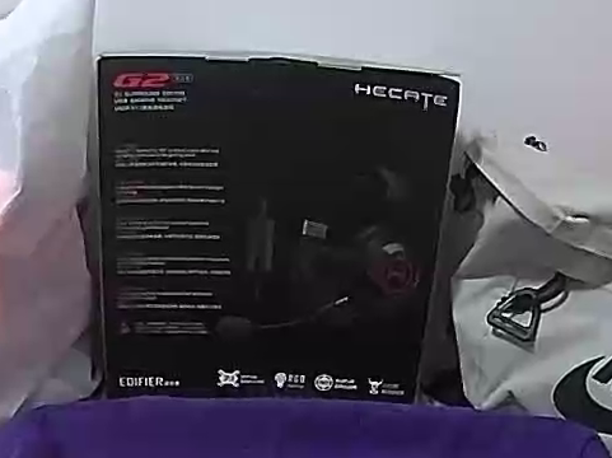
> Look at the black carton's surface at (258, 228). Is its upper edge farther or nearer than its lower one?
Nearer
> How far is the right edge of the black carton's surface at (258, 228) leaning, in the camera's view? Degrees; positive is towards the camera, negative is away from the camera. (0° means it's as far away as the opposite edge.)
-4
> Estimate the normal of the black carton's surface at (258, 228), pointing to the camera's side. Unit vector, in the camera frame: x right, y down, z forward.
(0.12, 0.22, -0.97)
